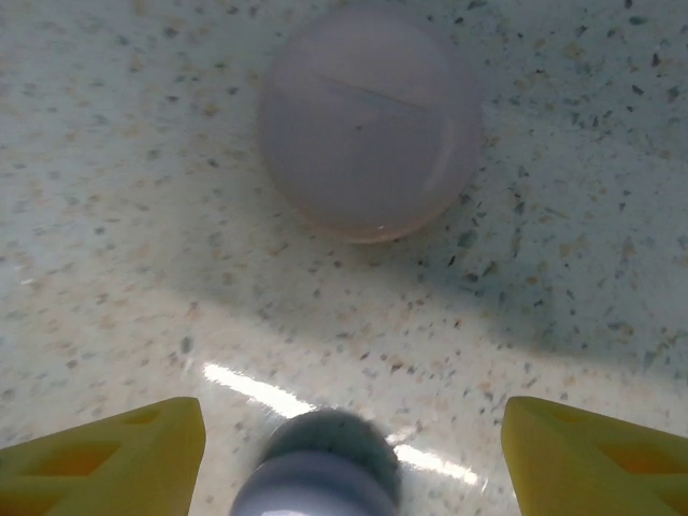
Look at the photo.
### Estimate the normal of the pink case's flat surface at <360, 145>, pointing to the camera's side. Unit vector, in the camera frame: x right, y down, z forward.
x=-0.13, y=0.26, z=-0.96

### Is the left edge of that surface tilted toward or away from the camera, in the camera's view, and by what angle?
5° away

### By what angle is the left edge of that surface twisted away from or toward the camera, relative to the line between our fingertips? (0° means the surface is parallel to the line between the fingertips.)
7° away

